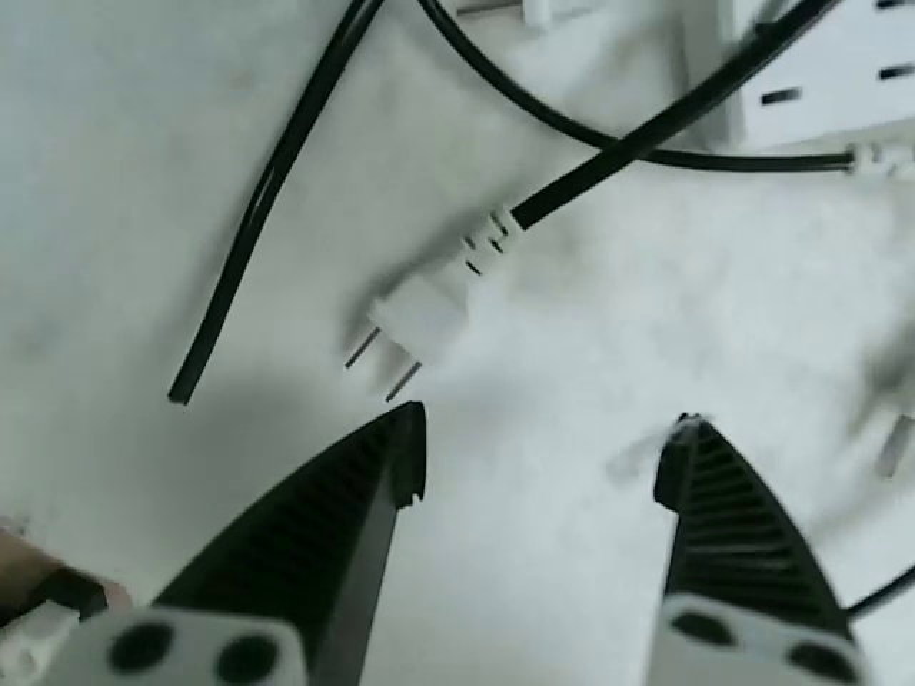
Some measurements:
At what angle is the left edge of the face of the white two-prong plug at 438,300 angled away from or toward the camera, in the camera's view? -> Away by 5 degrees.
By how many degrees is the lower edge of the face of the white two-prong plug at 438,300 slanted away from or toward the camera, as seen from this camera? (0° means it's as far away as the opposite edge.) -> Away by 11 degrees.
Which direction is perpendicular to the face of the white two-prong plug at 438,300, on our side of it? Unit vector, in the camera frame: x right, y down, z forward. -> [-0.06, 0.26, -0.96]
